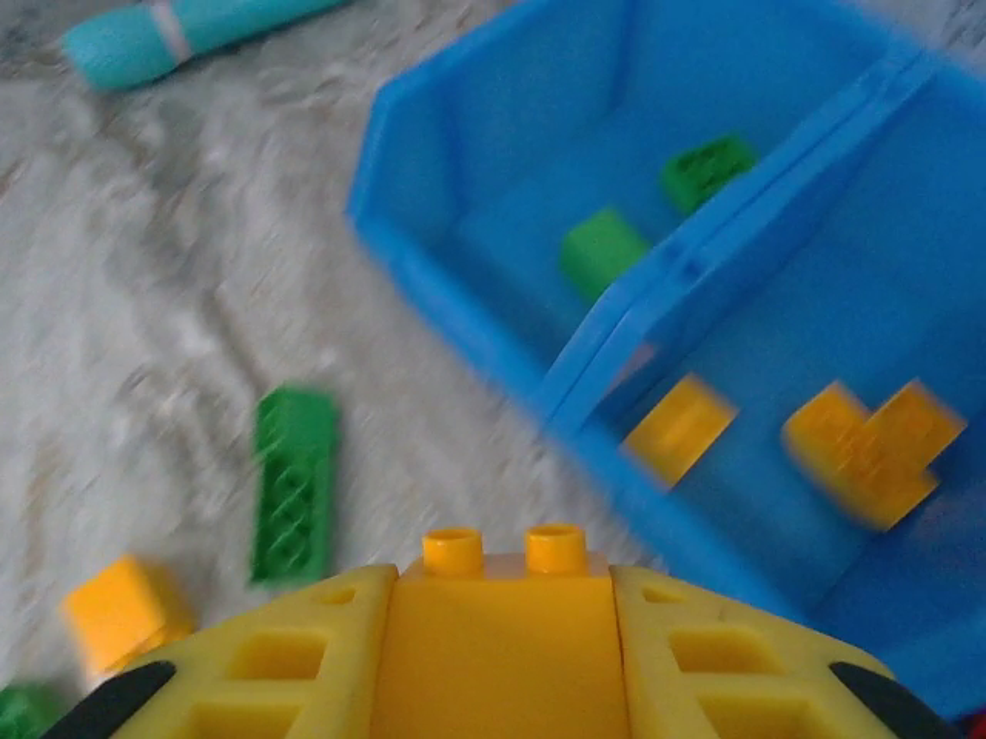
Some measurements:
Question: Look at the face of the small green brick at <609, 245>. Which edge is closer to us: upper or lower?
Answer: Lower.

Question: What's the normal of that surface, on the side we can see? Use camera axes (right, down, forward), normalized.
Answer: x=-0.05, y=-0.41, z=-0.91

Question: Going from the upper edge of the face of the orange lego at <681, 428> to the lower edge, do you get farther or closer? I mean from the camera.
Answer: Closer.

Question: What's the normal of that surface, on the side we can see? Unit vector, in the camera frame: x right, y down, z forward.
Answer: x=-0.04, y=-0.43, z=-0.90

